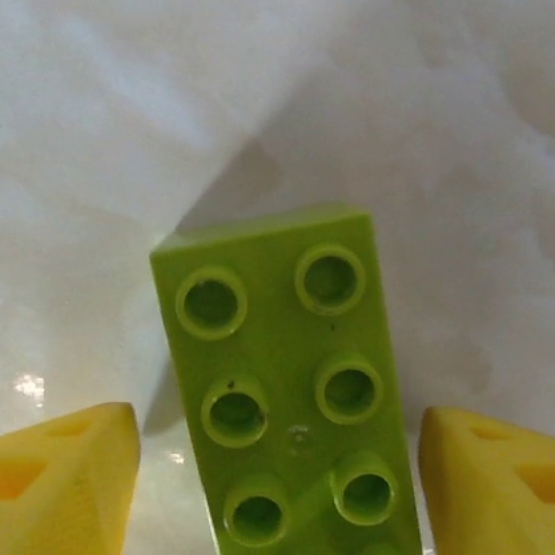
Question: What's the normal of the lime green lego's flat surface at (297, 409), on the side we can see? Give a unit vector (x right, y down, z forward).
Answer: [0.03, 0.21, -0.98]

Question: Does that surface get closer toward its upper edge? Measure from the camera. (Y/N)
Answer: Y

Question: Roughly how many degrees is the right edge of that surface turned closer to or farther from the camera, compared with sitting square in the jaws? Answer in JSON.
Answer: {"direction": "farther", "degrees": 2}

